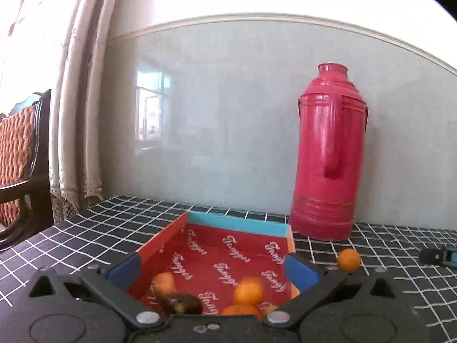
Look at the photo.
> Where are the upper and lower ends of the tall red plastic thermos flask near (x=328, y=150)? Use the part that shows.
(x=328, y=62) and (x=316, y=238)
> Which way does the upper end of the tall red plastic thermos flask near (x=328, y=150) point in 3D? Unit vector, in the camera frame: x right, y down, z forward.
(0.01, -0.98, -0.19)
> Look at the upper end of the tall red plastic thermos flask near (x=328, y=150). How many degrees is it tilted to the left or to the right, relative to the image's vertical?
4 degrees right.
